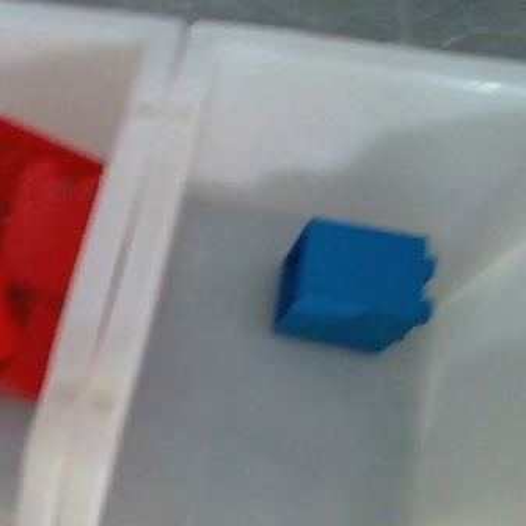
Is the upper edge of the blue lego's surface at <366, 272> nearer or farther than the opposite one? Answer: farther
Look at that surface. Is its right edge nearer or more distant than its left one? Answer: more distant
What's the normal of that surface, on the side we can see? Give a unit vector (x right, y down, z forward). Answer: (0.25, -0.40, -0.88)
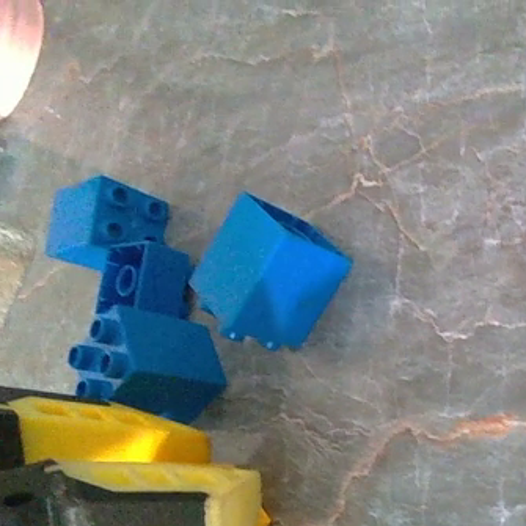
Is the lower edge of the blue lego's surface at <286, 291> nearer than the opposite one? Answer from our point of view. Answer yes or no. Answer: no
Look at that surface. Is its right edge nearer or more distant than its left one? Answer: more distant
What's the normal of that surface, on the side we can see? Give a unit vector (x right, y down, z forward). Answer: (0.42, 0.46, -0.78)
